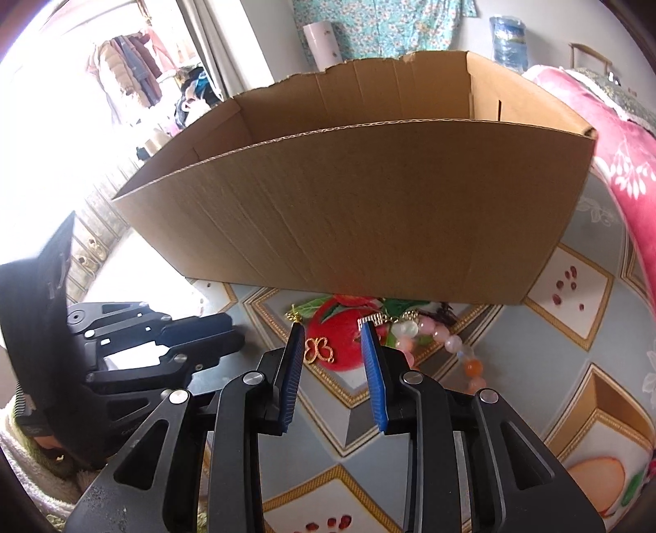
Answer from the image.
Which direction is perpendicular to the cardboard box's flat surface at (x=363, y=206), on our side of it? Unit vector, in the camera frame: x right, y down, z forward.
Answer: [-0.24, 0.84, -0.49]
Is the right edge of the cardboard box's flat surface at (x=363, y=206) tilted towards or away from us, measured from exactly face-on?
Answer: Towards.
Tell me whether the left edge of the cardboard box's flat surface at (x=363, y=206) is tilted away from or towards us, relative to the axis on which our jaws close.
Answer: Away.
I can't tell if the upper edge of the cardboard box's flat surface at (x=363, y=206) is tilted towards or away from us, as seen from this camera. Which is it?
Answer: Towards.
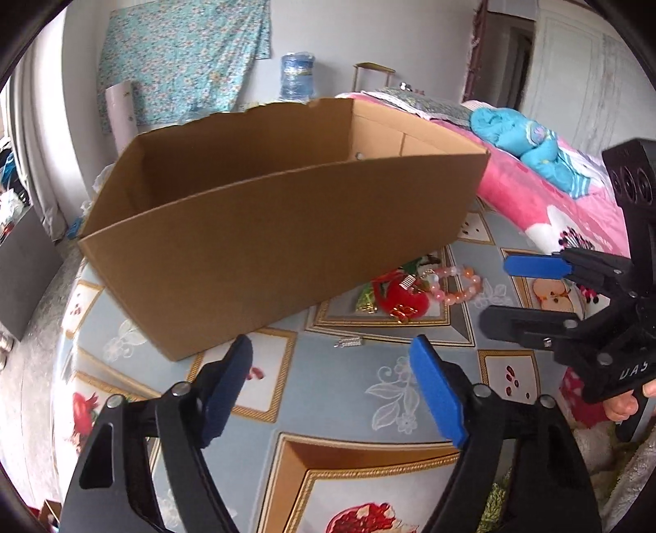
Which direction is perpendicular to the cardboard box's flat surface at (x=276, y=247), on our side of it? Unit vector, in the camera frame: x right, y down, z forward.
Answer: [0.50, 0.66, -0.56]
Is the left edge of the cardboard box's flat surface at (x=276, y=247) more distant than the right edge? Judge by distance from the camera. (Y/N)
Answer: N
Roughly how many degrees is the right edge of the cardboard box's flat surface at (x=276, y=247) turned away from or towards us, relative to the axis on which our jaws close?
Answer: 30 degrees away.
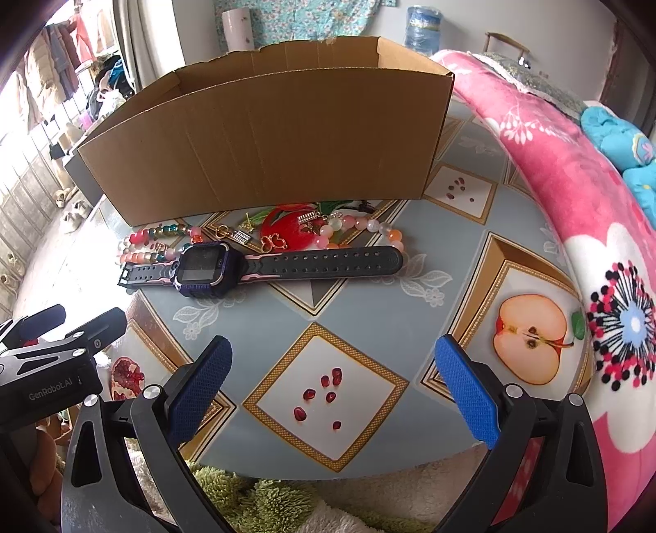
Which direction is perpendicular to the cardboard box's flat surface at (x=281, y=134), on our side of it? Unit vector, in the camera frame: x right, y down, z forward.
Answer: [0.03, 0.87, -0.48]
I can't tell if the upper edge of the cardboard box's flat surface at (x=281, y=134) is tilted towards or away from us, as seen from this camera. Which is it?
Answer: Towards.
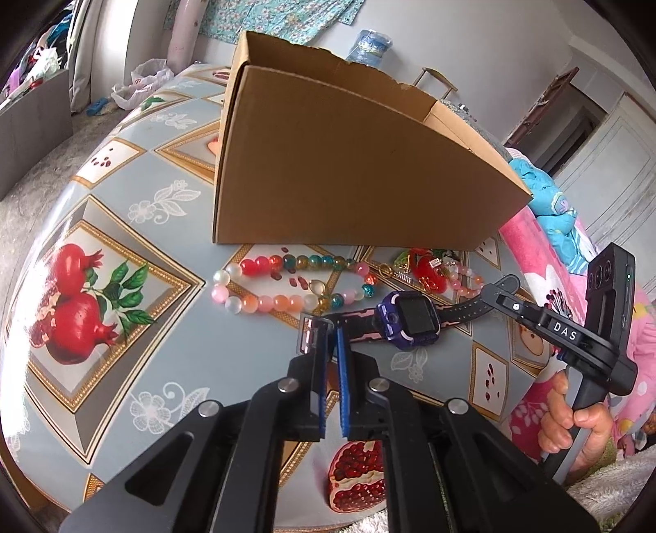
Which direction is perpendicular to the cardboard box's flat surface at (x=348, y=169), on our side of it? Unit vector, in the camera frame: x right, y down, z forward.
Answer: [0.24, 0.86, -0.45]
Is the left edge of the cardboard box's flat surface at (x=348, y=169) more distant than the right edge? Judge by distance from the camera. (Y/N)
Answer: N
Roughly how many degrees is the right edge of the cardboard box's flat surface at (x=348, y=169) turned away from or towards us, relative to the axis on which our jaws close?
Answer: 14 degrees away.
